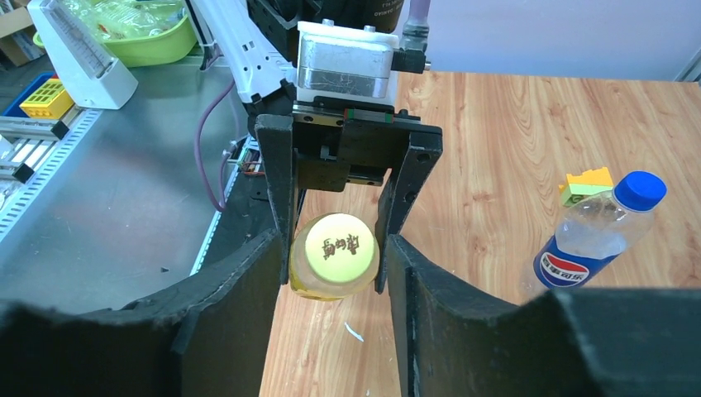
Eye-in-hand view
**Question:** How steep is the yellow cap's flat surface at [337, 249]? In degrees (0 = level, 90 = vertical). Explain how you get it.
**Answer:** Normal (right, down, forward): [0.05, -0.23, -0.97]
Up: [-0.05, -0.57, -0.82]
Result: 22 deg

